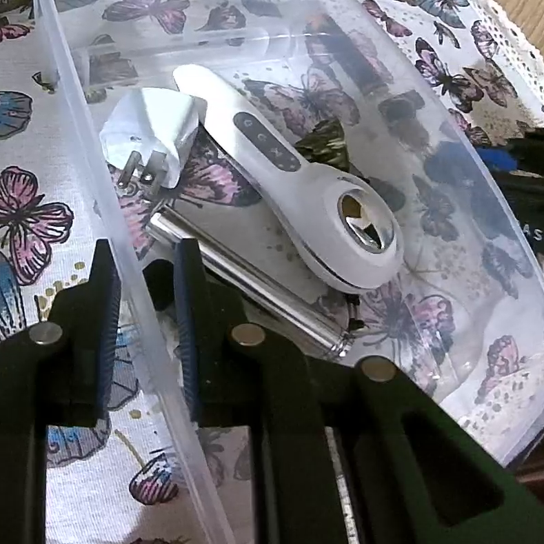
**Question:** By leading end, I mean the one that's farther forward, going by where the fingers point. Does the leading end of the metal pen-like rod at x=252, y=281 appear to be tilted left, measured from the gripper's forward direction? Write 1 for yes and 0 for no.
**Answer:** 1

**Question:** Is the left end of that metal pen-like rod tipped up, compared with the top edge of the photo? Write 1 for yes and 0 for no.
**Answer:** 1

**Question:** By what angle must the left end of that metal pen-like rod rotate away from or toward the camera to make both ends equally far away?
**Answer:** turn it 12° away from the camera

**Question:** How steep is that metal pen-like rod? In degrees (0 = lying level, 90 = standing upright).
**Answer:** 5°

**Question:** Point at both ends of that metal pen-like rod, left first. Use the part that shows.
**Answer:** x=156, y=210 and x=348, y=349

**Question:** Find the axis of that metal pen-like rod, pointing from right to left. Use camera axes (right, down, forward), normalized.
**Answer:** [-0.79, -0.58, -0.22]

